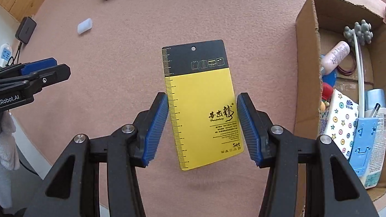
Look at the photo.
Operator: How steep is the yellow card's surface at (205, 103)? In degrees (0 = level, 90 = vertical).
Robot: 14 degrees
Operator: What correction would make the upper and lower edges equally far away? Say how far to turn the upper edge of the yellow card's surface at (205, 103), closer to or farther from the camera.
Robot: Turn it 1 degree farther from the camera
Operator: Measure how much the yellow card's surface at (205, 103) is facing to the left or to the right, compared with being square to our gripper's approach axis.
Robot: 6 degrees right
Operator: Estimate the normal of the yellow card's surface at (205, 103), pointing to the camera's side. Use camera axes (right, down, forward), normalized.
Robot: [0.04, 0.05, -1.00]
